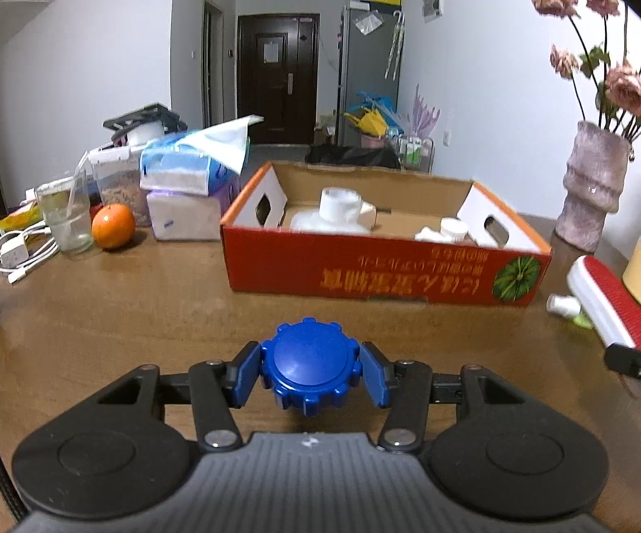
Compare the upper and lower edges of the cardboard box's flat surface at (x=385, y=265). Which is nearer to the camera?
Upper
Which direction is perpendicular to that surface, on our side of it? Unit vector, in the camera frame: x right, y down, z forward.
[-0.03, 0.58, -0.82]
